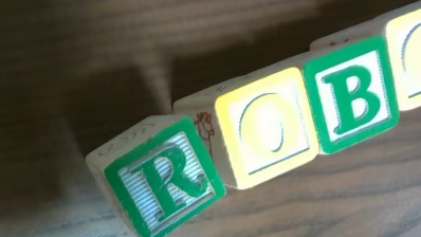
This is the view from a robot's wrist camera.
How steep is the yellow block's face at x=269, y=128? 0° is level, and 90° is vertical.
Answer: 0°
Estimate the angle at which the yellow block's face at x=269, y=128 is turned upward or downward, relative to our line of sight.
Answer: 3° down
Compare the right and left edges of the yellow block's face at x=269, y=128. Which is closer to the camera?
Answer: left
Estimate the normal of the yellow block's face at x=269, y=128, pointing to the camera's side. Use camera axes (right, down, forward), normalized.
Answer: [0.50, 0.00, -0.87]
